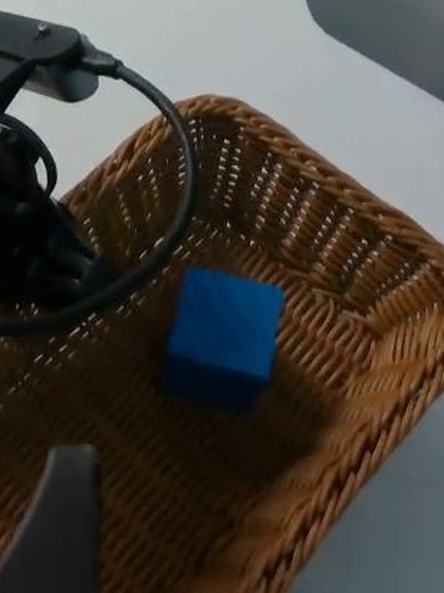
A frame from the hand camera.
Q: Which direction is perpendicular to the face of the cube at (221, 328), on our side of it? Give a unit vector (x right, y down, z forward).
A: [0.15, -0.51, -0.85]
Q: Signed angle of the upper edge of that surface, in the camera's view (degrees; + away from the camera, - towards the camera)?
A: 29
